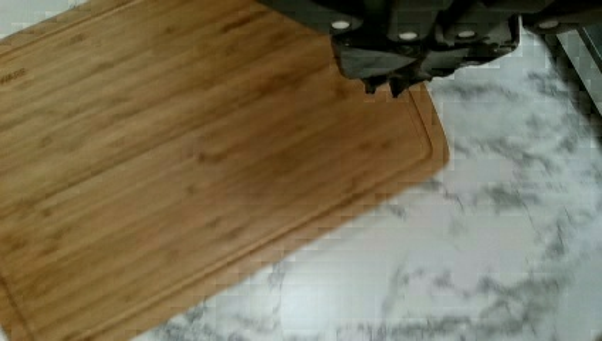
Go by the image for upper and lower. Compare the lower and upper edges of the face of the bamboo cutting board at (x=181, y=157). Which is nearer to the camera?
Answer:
Lower.
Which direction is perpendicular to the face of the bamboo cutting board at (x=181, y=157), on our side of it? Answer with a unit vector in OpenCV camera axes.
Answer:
[0.03, -0.19, -0.98]
